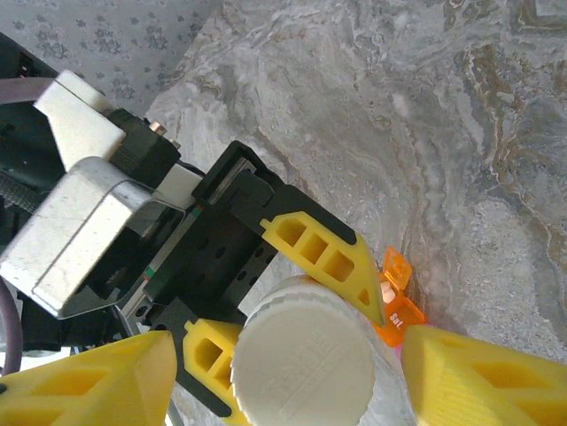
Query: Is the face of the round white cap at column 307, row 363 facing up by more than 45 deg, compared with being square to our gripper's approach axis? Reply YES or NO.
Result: NO
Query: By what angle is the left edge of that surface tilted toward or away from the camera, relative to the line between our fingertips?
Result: away by 4 deg
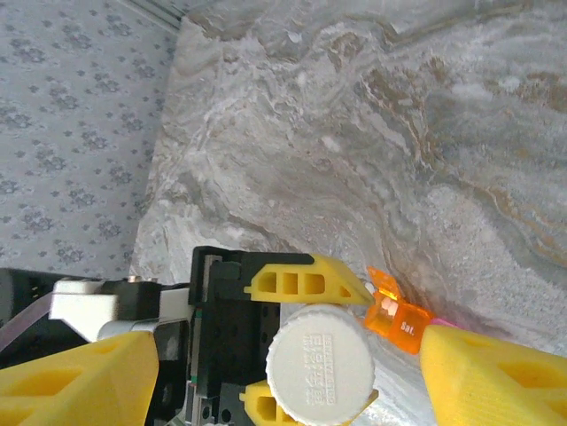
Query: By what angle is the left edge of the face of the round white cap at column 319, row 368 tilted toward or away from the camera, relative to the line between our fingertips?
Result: away by 6 deg
